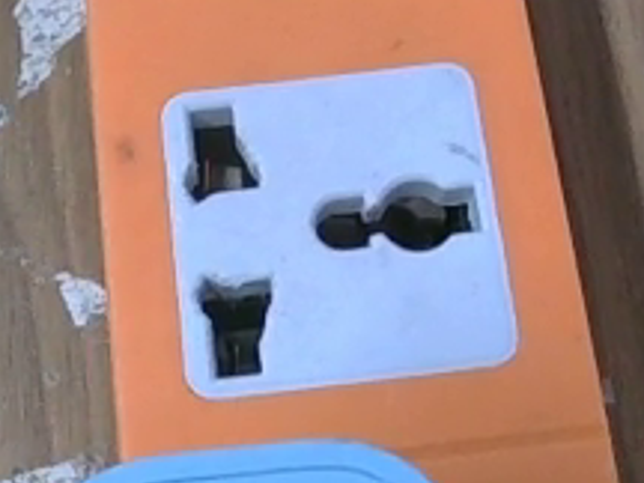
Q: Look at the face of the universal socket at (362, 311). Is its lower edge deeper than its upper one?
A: Nope
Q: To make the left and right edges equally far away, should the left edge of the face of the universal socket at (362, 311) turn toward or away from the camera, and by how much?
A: Turn it 1 degree away from the camera
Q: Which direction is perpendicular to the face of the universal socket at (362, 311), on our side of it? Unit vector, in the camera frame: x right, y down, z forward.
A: [-0.01, -0.35, -0.94]
